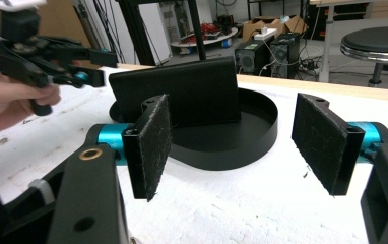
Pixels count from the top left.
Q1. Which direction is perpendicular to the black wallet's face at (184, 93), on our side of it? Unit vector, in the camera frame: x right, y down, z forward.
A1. [-0.18, 0.47, -0.86]

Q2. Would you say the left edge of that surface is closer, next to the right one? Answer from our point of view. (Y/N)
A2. N

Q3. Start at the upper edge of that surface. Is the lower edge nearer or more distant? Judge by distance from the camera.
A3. more distant

